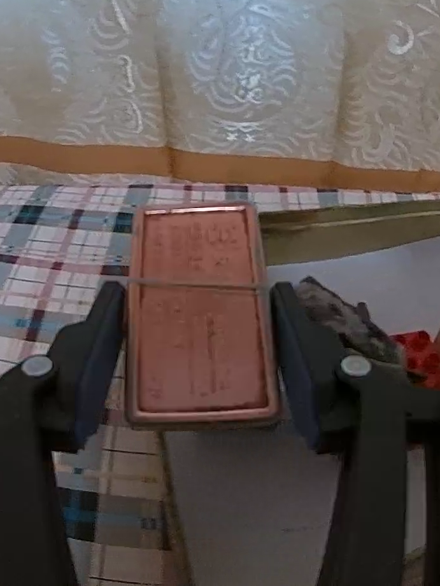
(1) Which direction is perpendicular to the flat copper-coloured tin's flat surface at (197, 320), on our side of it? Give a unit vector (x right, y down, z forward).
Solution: (-0.01, -0.46, -0.89)
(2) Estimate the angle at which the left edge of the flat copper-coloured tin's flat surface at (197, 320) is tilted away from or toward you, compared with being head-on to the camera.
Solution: 3° away from me
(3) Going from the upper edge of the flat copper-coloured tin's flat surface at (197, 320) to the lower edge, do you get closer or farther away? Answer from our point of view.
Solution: Closer
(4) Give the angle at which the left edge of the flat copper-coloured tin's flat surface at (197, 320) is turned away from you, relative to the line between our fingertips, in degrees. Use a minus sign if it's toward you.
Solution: 4
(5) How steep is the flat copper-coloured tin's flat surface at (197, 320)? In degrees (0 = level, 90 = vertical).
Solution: 16°
